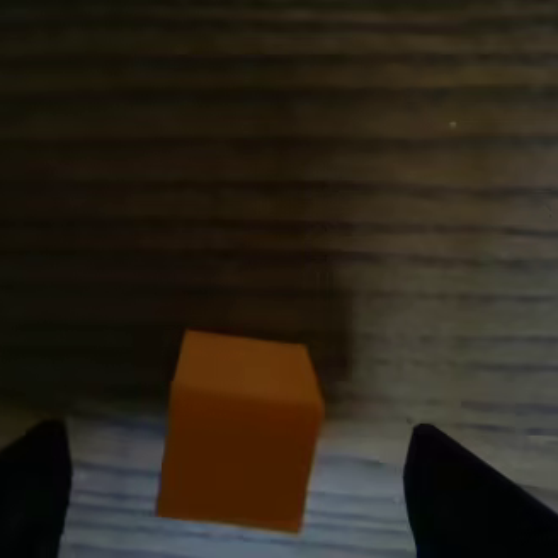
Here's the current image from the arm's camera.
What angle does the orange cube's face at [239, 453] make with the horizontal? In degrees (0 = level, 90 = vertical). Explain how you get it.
Normal (right, down, forward): [0.09, 0.17, -0.98]
Up: [0.10, 0.26, -0.96]
Result: 5°

